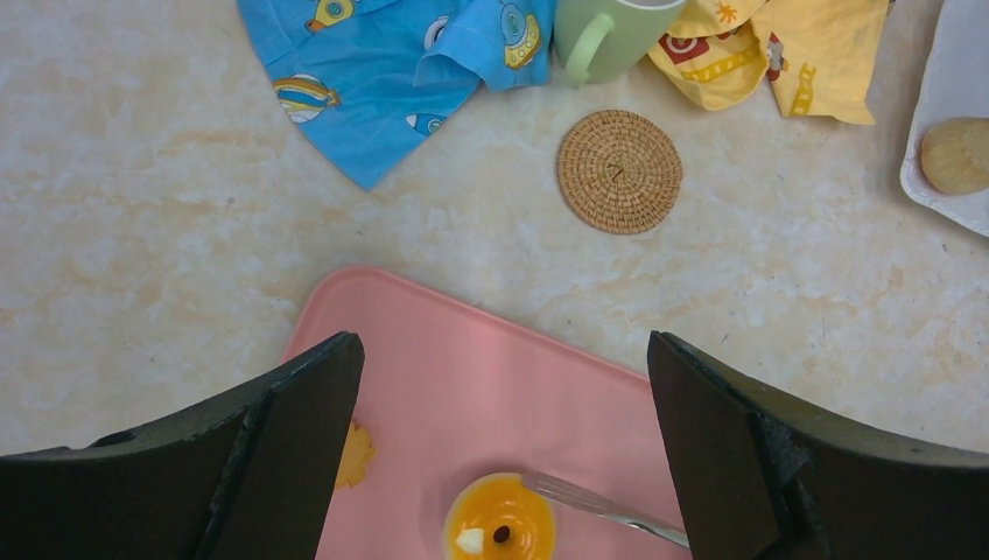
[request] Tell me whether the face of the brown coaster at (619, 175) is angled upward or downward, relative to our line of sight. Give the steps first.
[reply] Normal (right, down, forward): x=0.13, y=-0.16, z=-0.98
Result: upward
